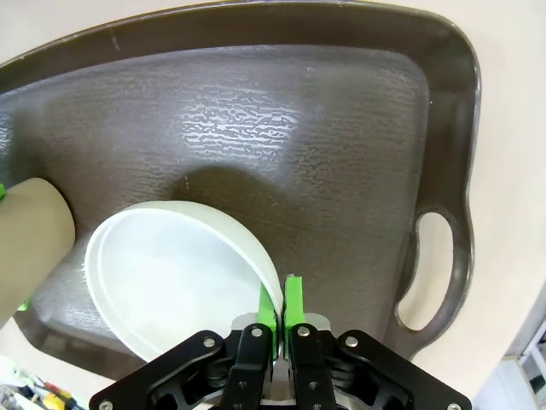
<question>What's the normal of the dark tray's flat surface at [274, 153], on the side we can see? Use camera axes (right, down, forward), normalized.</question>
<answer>[-0.11, 0.40, -0.91]</answer>
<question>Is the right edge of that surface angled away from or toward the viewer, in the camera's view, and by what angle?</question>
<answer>6 degrees toward</answer>
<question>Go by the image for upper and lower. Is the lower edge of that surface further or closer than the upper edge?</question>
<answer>further</answer>
